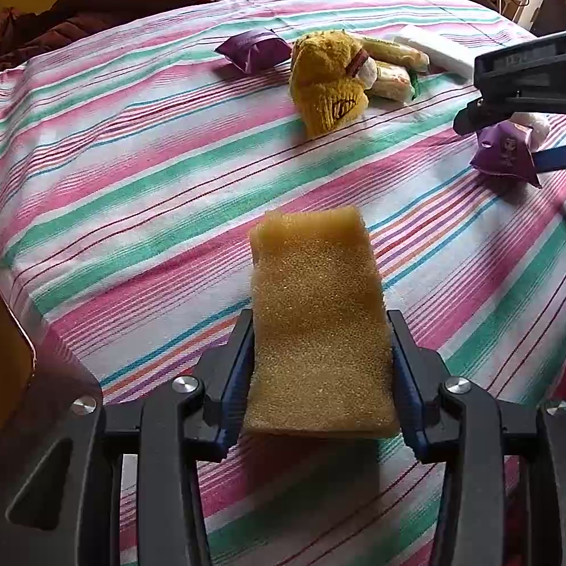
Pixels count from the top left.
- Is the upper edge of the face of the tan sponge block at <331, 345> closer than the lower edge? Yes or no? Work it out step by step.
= Normal (right, down, forward): (-0.12, -0.35, -0.93)
Result: no
